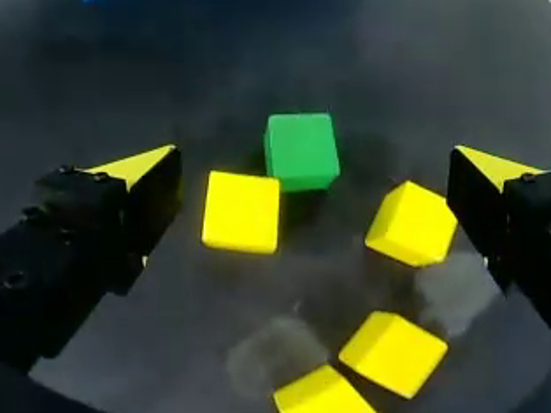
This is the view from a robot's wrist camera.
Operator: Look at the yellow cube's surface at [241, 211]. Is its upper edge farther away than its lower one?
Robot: Yes
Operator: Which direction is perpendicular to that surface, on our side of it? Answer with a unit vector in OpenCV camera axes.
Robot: x=0.03, y=-0.20, z=-0.98
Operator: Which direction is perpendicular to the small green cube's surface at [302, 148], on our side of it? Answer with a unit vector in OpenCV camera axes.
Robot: x=0.06, y=-0.16, z=-0.99
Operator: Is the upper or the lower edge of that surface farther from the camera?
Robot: Upper
